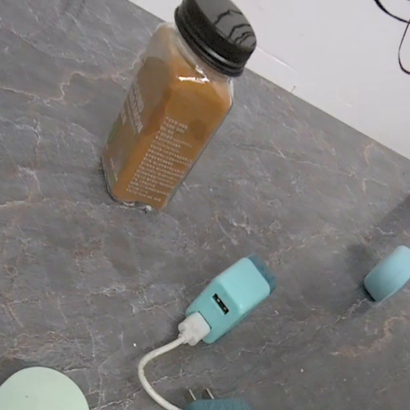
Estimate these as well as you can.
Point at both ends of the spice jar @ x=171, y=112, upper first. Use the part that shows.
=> x=233, y=3 and x=120, y=203
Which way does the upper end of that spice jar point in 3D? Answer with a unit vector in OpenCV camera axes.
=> x=0.57, y=-0.67, z=-0.47
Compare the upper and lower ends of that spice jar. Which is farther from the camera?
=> Lower
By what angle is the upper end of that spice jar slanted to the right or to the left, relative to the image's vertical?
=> Right by 29 deg
